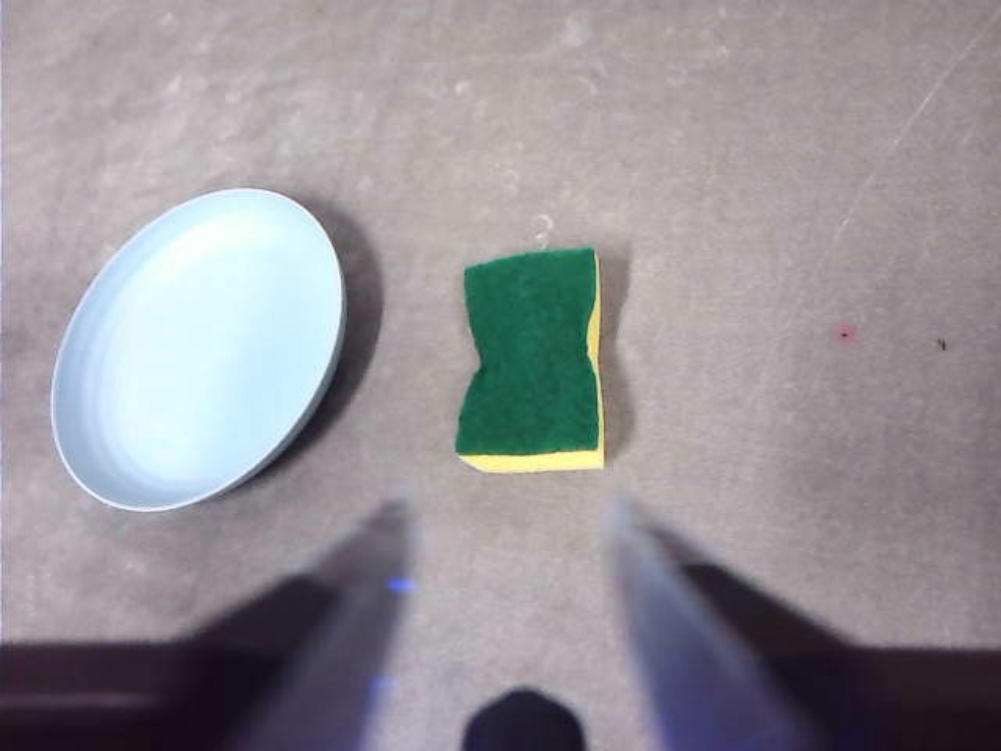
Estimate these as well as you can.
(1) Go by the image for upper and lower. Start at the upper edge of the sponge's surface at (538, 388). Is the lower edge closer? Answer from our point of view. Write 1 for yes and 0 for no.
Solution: 1
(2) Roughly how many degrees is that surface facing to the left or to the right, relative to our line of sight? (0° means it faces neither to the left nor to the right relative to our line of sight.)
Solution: left by 17°
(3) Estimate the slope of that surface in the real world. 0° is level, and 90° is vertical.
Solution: 3°
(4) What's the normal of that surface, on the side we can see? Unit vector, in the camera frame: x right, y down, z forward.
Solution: (-0.33, -0.30, -0.90)
